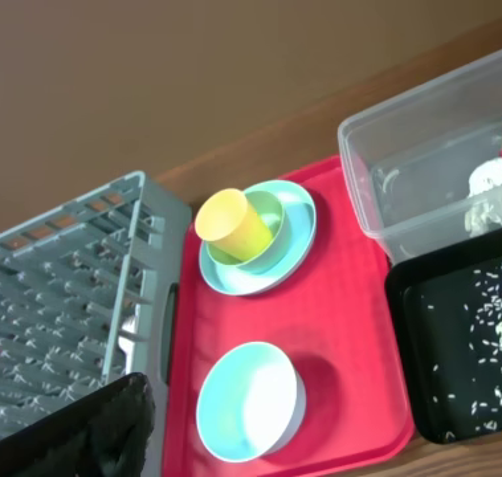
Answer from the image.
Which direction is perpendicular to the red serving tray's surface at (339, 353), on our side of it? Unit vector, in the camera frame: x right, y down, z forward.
[-0.53, -0.51, -0.68]
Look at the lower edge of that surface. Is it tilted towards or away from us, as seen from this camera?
Towards.
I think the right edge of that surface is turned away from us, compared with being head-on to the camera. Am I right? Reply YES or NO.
NO
